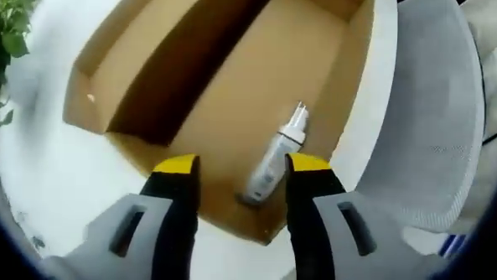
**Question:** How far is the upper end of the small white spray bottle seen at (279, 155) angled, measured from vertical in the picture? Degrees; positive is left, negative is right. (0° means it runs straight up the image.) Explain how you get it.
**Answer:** Ends: upper (306, 104); lower (248, 203)
Result: -30

